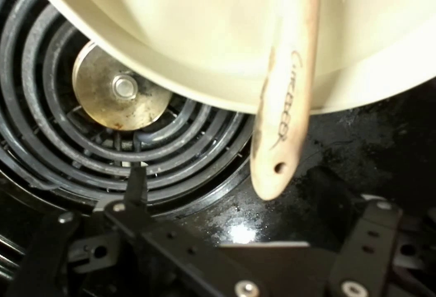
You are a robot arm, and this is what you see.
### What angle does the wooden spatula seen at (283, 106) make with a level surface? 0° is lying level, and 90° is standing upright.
12 degrees

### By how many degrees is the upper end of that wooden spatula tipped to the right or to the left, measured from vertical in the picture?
to the right by 10 degrees

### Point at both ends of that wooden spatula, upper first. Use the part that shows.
(301, 0) and (267, 200)

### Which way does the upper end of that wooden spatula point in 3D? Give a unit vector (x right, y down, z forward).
(0.11, -0.96, -0.26)

